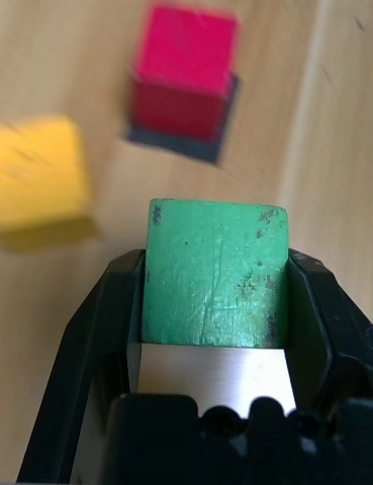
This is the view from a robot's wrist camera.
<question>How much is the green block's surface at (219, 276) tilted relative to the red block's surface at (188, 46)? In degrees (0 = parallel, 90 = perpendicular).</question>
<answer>1 degree.</answer>
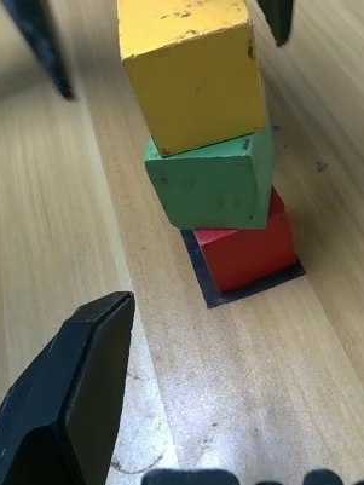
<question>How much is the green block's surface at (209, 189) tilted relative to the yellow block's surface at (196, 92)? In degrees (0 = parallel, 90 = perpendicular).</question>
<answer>15 degrees.</answer>
